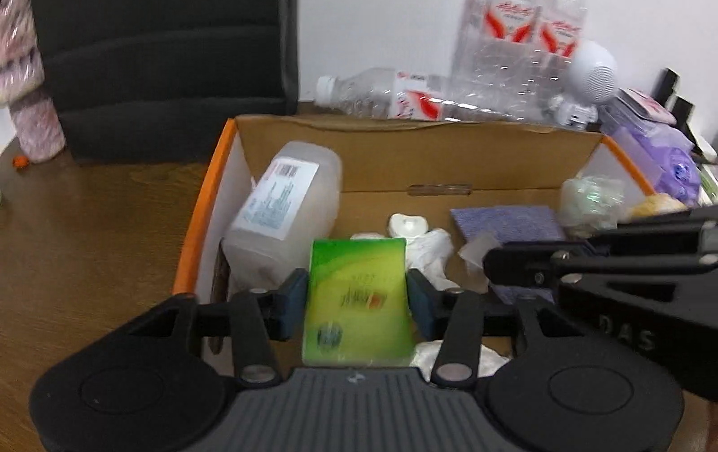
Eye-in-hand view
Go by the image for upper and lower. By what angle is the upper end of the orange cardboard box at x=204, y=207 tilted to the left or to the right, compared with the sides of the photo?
17° to the right.
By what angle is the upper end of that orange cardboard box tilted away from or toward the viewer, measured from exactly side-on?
42° away from the viewer.
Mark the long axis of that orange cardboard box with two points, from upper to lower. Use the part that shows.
x=234, y=119 and x=181, y=296
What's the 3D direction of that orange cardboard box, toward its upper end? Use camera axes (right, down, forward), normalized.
[-0.07, -0.78, 0.62]
